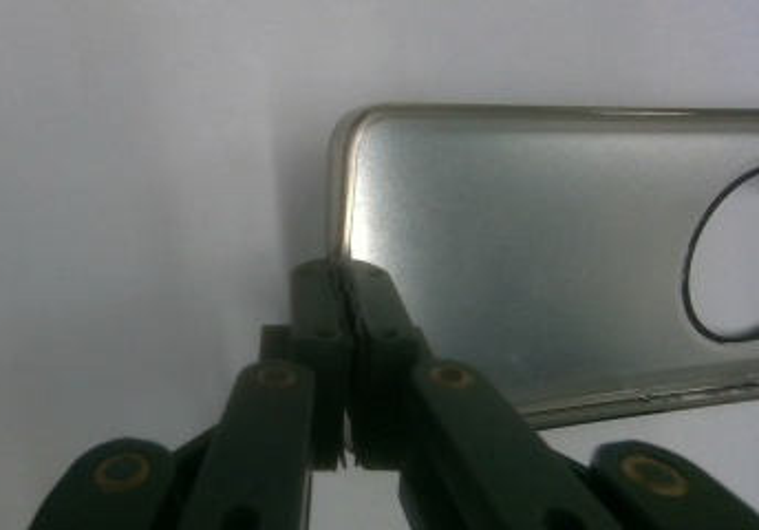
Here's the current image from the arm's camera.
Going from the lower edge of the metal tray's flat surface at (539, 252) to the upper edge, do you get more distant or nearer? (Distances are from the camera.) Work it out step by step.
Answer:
Normal (right, down, forward): [0.28, 0.18, -0.94]
Result: nearer
